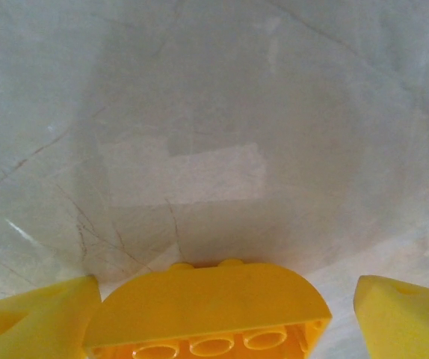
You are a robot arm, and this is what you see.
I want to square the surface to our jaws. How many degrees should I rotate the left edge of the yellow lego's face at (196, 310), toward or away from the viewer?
turn it 1° away from the viewer
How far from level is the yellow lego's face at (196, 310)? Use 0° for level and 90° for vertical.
87°
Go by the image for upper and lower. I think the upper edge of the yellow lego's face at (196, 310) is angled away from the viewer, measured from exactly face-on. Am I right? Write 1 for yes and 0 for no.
1
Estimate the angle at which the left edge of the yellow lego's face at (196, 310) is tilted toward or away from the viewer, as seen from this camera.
3° away
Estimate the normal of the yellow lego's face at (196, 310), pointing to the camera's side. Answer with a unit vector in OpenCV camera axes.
x=0.00, y=-0.80, z=-0.59
